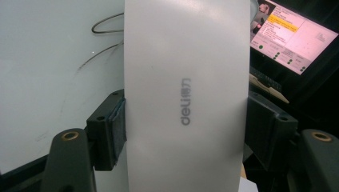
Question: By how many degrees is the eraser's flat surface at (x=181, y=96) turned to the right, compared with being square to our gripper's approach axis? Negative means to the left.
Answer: 0

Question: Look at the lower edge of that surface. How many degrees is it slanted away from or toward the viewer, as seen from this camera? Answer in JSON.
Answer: {"direction": "away", "degrees": 6}

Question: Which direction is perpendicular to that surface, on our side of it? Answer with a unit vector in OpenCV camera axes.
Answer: (0.01, 0.10, -1.00)

